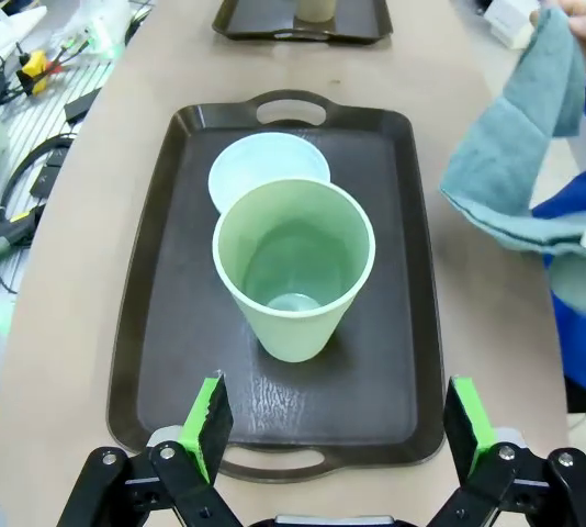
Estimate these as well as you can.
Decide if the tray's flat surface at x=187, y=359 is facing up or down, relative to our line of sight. Up
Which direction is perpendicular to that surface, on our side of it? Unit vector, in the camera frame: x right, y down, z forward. (0.00, -0.45, -0.90)
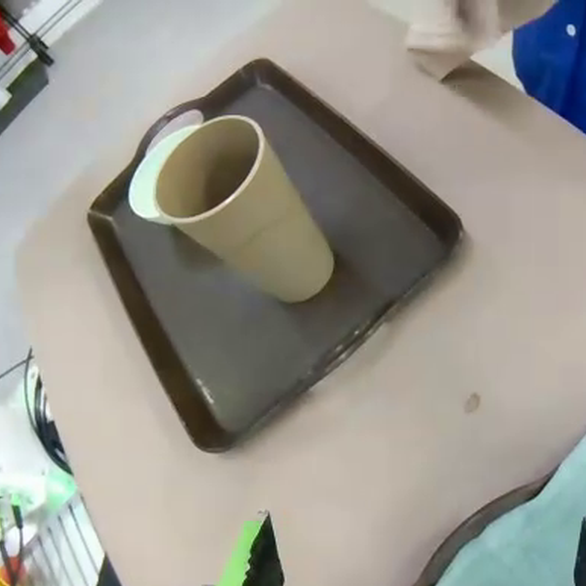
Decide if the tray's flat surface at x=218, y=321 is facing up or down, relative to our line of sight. Up
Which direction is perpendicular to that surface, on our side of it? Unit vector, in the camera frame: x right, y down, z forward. (-0.44, -0.41, -0.80)
